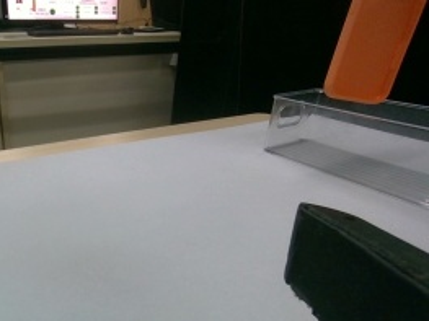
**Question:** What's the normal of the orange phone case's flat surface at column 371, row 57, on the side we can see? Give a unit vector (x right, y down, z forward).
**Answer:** [-0.13, 0.25, -0.96]

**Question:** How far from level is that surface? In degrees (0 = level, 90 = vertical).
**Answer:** 85°.

